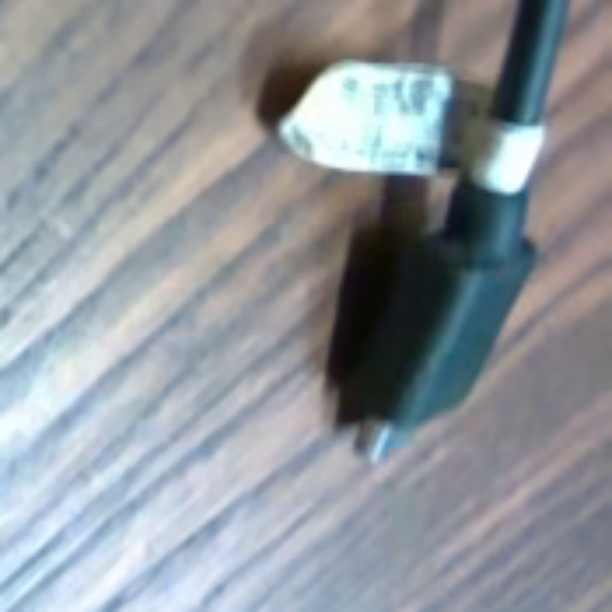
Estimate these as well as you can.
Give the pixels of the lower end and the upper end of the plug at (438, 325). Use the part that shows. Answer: (362, 454) and (516, 192)
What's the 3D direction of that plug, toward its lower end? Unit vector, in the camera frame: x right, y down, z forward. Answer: [-0.40, 0.84, 0.37]
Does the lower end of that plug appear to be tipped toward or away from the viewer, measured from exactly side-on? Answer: Away.
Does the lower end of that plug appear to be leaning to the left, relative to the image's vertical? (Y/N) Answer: Y
